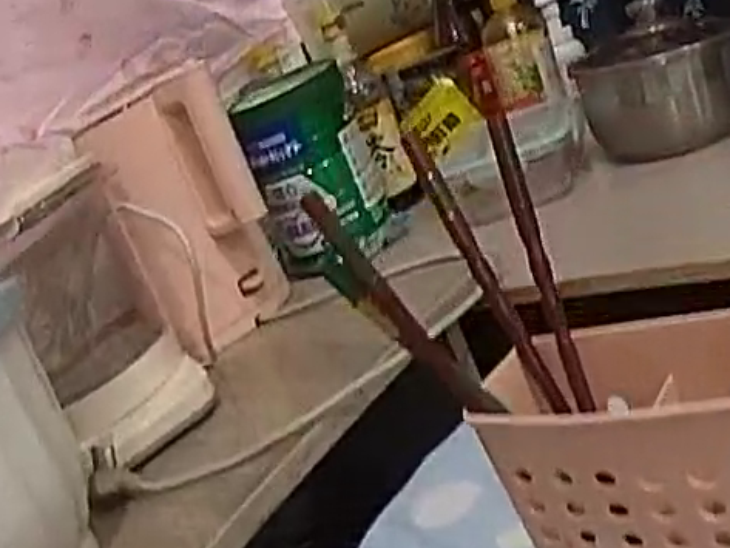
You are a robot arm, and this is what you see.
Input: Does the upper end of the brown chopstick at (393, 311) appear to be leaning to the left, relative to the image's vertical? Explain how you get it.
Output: Ends: upper (300, 195); lower (491, 425)
Result: yes
